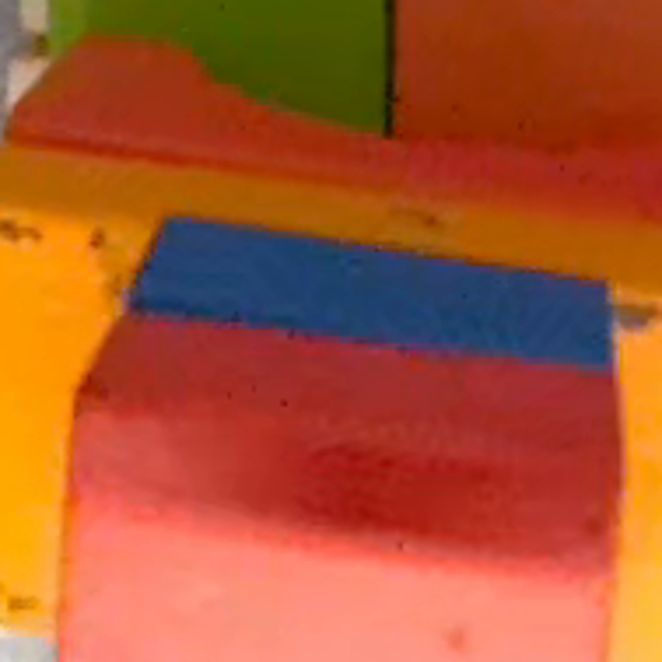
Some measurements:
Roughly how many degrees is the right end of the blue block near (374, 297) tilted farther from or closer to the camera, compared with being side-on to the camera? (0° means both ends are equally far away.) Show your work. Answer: Ends: right (614, 332); left (137, 263)
Axis, left to right (right, down, forward): (0.99, 0.13, -0.09)
Result: closer by 4°
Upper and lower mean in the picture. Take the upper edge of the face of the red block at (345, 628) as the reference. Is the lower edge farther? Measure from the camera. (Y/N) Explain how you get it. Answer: Normal (right, down, forward): (-0.07, 0.31, -0.95)
Result: Y
